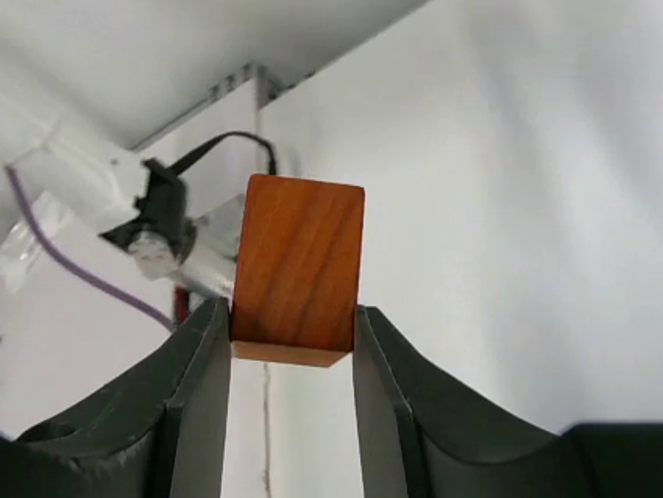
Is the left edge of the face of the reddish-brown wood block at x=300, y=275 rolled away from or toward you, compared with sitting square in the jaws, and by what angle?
4° toward me
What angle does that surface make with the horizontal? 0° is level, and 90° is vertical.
45°
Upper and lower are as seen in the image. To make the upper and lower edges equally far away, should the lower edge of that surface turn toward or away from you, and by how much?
turn it 11° away from me
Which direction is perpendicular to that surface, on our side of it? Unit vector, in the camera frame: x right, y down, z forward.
(0.13, -0.23, -0.96)
